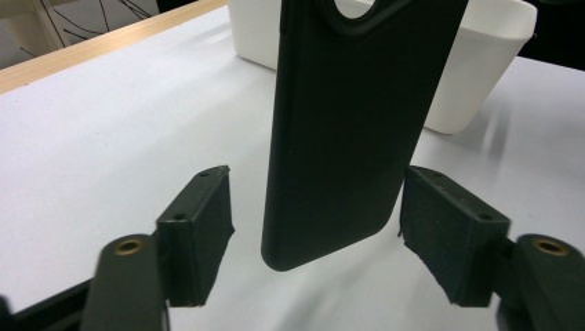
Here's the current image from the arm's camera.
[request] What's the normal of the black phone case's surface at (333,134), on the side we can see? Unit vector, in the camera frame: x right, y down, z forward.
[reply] x=0.50, y=0.44, z=-0.75
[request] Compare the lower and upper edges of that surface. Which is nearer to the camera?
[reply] the upper edge
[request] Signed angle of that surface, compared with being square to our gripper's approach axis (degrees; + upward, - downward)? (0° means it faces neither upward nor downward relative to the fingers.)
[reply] -13
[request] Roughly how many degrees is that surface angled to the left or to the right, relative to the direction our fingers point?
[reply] 30° to the right
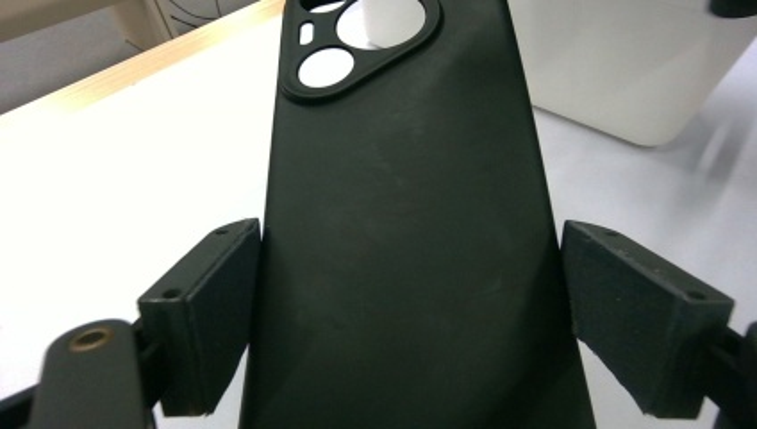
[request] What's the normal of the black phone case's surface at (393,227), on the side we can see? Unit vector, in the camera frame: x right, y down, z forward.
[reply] x=-0.02, y=-0.34, z=-0.94
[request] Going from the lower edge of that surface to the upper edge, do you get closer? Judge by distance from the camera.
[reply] no
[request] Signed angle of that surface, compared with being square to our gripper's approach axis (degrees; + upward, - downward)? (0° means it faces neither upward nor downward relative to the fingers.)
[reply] 38
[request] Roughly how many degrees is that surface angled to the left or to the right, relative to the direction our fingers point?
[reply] 2° to the left
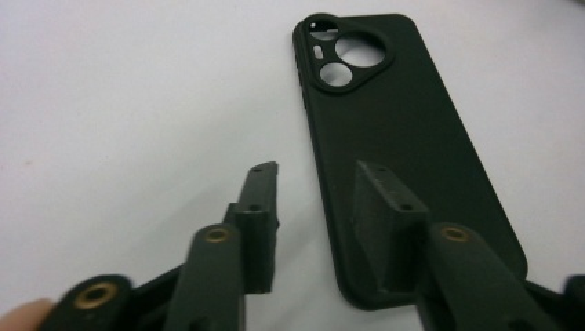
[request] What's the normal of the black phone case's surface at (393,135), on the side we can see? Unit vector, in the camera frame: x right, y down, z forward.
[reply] x=0.04, y=-0.45, z=-0.89
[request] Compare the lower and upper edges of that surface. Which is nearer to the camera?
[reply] the lower edge
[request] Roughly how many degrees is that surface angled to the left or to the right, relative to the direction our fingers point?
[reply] 3° to the right
